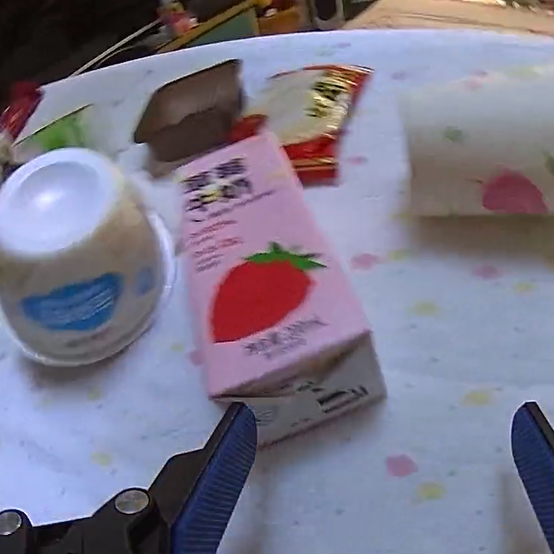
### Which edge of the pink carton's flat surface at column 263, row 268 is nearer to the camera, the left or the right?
Right

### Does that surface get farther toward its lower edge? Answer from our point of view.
No

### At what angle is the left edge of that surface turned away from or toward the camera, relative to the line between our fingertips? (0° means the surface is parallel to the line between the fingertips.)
Away by 8 degrees

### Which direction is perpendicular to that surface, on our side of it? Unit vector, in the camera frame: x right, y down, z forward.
[-0.31, -0.62, -0.72]

